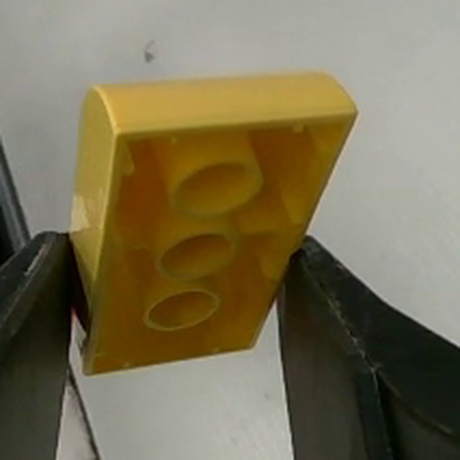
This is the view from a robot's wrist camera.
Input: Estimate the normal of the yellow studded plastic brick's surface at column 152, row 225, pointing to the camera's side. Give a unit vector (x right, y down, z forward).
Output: x=0.31, y=0.76, z=-0.58
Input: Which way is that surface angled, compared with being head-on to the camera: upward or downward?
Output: down
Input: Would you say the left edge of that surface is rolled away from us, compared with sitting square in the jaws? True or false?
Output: false
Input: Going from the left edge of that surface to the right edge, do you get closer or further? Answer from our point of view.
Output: further
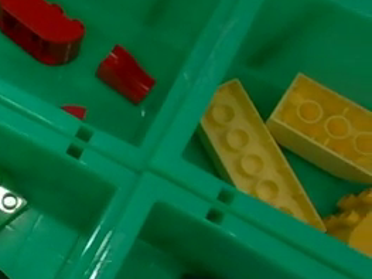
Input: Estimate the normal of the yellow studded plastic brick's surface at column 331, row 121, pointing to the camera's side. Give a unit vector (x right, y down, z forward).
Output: x=0.27, y=-0.25, z=-0.93
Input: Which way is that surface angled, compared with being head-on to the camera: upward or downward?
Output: up
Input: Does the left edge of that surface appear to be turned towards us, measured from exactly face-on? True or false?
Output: true
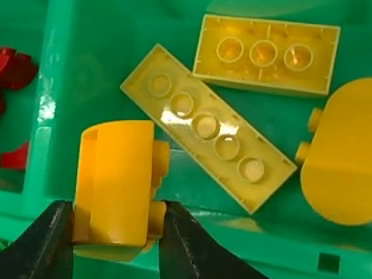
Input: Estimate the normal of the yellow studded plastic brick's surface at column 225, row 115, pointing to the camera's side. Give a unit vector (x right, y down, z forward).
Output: x=-0.28, y=-0.08, z=-0.96
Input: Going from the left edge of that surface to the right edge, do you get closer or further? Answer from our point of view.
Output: closer
